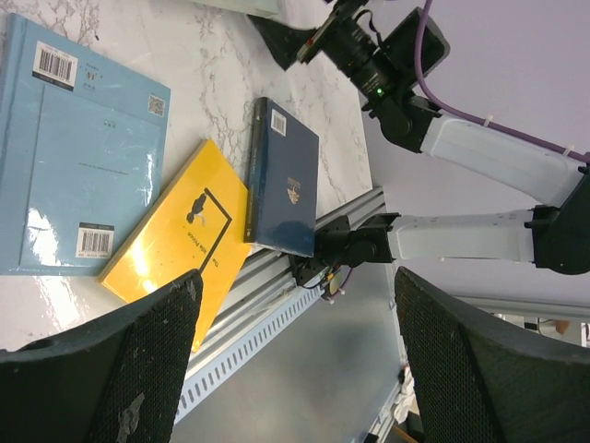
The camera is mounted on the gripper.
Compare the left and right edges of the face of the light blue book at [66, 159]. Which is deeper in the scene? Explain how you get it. Normal (right, down, forward): x=0.79, y=-0.03, z=-0.62
Result: the right edge
